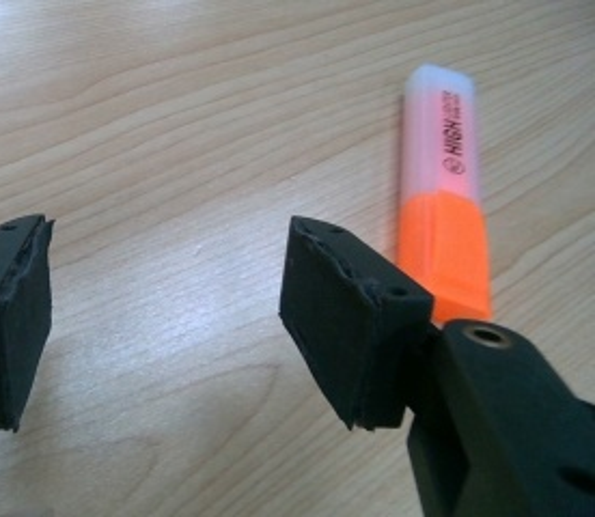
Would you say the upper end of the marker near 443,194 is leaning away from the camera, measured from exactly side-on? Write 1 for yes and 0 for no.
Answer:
1
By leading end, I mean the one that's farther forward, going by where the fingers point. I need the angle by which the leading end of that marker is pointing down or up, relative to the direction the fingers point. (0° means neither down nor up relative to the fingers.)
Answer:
39° up
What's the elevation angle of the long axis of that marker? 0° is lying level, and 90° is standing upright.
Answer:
1°
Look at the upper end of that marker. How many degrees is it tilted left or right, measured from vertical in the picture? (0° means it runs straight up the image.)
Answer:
1° left
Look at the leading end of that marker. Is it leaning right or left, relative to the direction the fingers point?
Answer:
Right
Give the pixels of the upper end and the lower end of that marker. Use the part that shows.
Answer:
441,61 and 445,322
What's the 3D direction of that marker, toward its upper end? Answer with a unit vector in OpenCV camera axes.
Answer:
[0.15, -0.78, 0.60]
